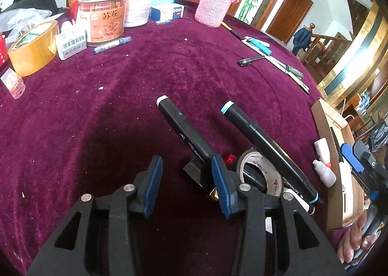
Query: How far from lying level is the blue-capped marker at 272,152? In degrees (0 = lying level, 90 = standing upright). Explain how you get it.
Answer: Ends: lower 315,202; upper 224,104
Axis, upper to lower (right, down, forward): x=0.69, y=0.70, z=-0.15
Up: x=0.31, y=-0.43, z=-0.85
Result: 2 deg
